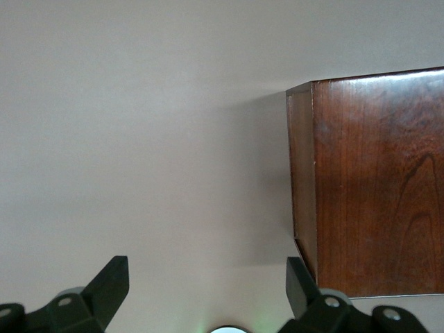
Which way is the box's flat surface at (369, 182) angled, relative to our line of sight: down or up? down
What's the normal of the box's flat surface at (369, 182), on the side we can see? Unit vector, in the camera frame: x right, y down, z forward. [-0.06, 0.20, -0.98]
